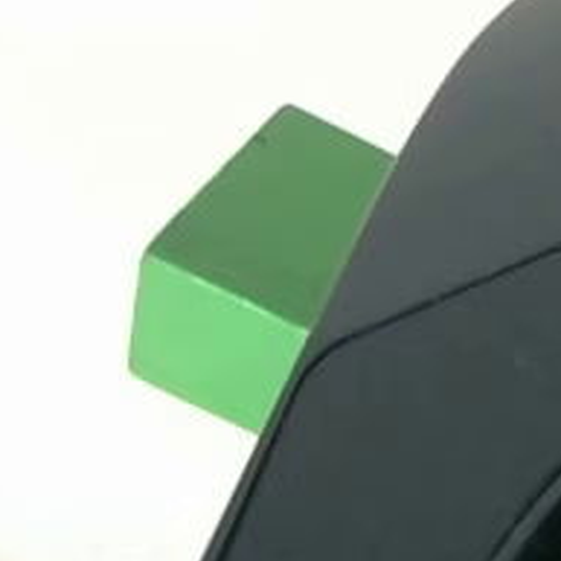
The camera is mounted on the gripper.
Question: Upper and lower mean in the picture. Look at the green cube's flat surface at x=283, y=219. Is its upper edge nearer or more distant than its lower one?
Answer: more distant

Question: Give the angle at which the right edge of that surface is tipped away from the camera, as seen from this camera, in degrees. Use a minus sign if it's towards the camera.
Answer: 5

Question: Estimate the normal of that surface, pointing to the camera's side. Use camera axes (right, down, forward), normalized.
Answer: (0.07, -0.56, -0.83)

